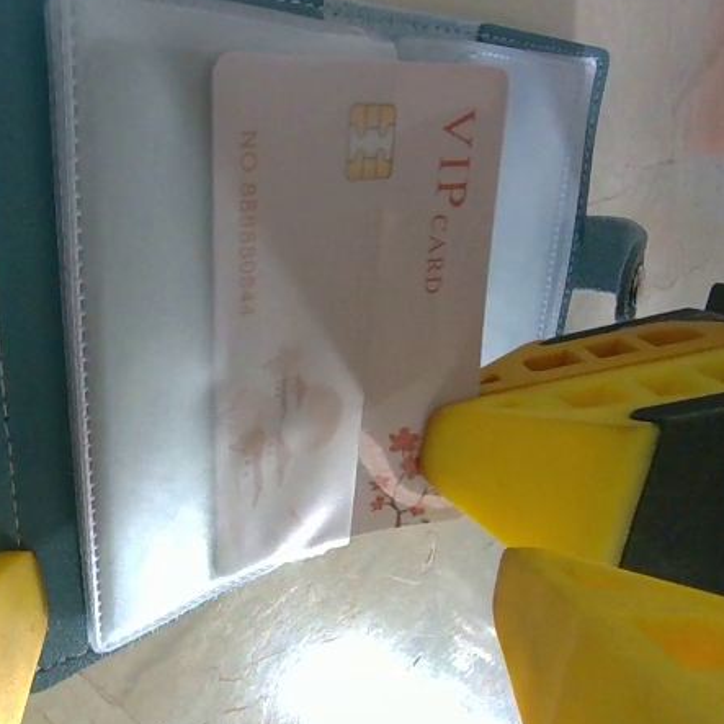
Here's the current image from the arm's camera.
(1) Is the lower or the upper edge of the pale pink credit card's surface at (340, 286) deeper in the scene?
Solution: lower
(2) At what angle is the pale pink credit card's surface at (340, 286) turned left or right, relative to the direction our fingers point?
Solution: 31 degrees right
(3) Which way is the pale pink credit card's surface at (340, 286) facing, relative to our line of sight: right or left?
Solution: right
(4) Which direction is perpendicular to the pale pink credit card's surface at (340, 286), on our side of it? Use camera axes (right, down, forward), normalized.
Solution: (0.62, 0.34, -0.70)
